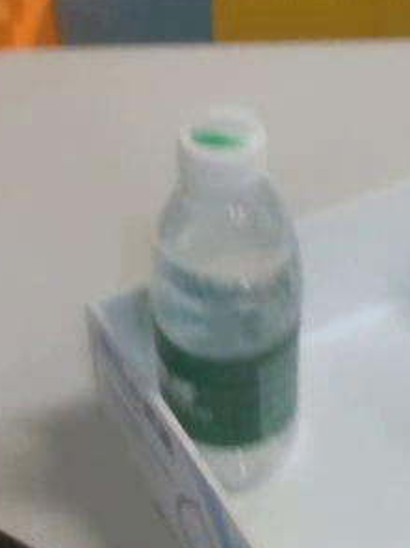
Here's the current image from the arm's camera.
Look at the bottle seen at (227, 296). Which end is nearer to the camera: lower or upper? Upper
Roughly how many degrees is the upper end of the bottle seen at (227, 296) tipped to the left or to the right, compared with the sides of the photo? Left by 4 degrees
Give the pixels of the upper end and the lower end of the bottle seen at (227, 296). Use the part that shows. (215, 110) and (241, 489)
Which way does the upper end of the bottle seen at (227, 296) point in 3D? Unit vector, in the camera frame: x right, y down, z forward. [-0.06, -0.79, -0.61]
